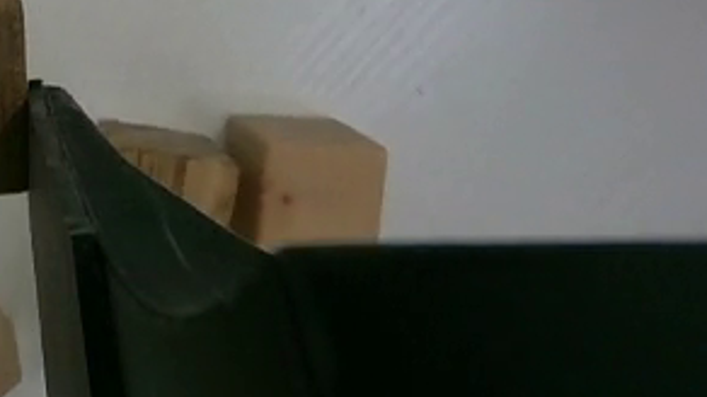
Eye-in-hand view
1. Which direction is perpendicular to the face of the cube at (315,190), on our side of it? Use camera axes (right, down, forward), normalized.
(0.38, 0.26, -0.89)
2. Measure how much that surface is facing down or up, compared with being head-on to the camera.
down by 16 degrees
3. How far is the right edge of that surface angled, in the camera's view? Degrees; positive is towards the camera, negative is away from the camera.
-21
